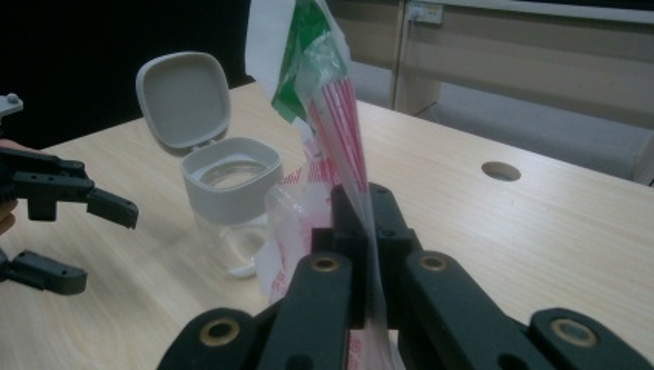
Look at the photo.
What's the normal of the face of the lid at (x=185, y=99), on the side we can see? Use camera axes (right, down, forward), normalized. [0.77, 0.35, -0.53]
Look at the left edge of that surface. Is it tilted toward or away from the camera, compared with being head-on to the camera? Toward.
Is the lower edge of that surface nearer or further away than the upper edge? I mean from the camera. Further away.
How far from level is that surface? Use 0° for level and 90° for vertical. 89 degrees.
